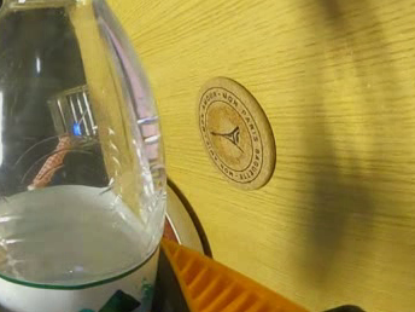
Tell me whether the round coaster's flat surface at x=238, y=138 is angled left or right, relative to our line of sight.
left
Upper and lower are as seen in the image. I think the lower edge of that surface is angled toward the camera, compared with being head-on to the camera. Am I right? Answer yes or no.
no
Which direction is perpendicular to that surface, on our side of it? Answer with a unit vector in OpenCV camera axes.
[-0.86, 0.34, -0.38]
